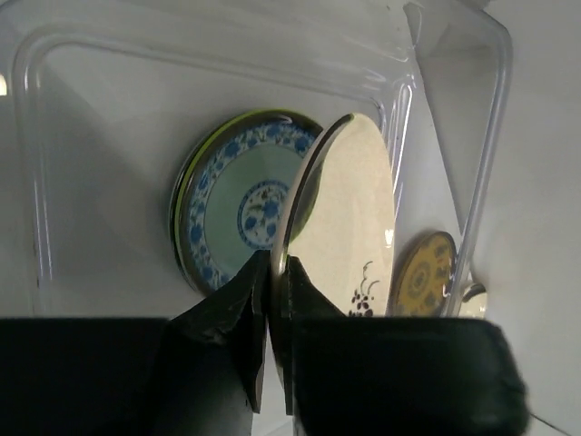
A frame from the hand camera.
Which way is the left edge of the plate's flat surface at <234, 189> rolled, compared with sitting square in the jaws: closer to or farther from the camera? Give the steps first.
Normal (right, down, forward): (0.64, 0.23, -0.74)
Line between the fingertips: (1.00, 0.01, -0.01)
Result: closer to the camera
